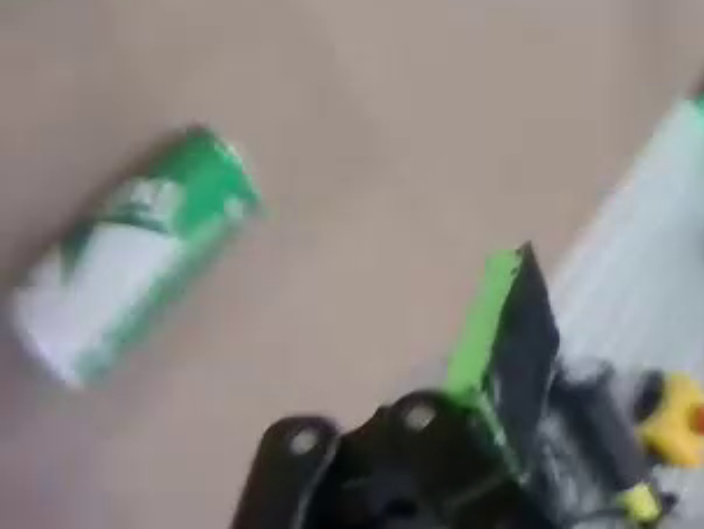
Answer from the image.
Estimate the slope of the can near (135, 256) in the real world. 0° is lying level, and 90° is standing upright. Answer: 1°
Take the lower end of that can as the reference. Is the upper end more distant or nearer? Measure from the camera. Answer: More distant
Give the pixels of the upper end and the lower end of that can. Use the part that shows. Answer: (238, 155) and (39, 360)
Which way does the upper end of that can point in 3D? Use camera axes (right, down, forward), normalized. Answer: (0.61, -0.70, 0.37)
